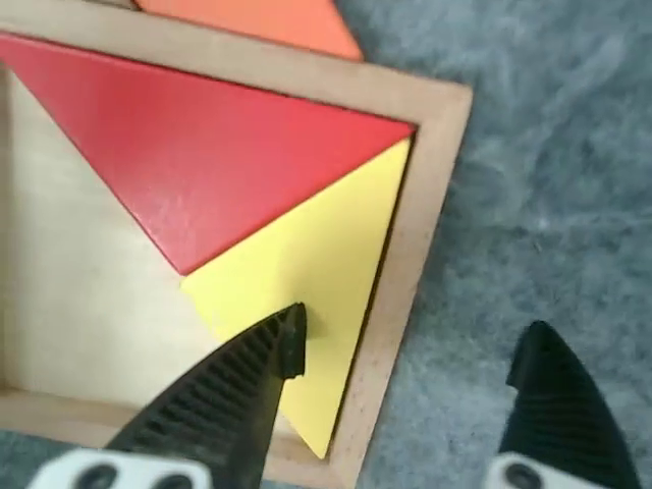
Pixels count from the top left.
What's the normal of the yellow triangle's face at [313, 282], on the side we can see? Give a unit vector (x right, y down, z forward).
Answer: [-0.06, 0.32, -0.95]
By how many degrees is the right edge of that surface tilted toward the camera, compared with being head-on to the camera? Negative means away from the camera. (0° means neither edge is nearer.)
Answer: 5
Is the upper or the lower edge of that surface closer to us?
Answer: the upper edge
